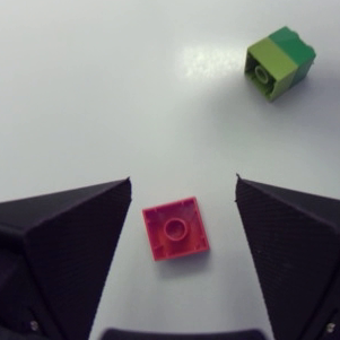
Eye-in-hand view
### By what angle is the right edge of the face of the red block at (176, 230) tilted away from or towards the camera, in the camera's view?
towards the camera by 4°

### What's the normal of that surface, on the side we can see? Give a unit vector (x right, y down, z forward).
[-0.10, -0.19, -0.98]

